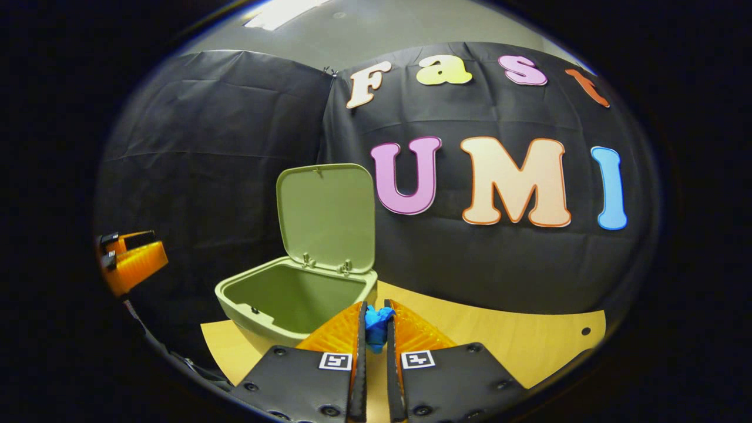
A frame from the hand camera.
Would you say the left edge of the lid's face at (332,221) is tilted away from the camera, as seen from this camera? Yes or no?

Yes.

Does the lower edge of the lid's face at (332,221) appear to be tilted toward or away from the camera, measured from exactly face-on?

Away from the camera.

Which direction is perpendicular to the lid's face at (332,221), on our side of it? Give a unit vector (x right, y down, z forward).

[-0.30, 0.13, -0.94]

